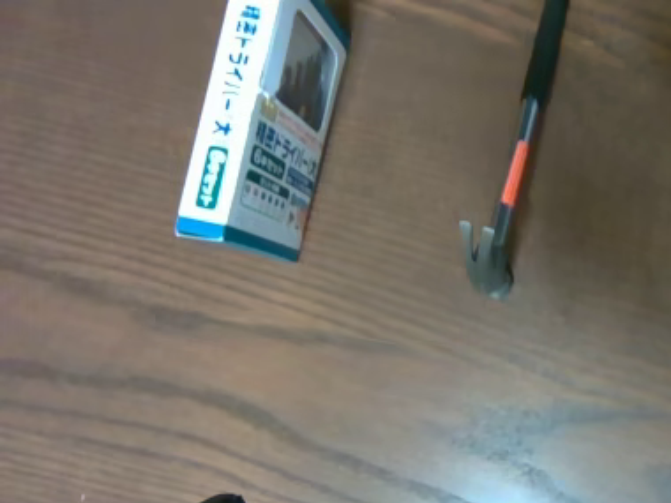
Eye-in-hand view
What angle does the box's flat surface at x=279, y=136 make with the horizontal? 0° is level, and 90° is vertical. 87°
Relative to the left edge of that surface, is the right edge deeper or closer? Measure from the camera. deeper
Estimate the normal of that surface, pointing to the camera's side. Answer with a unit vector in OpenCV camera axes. [0.91, 0.16, -0.38]
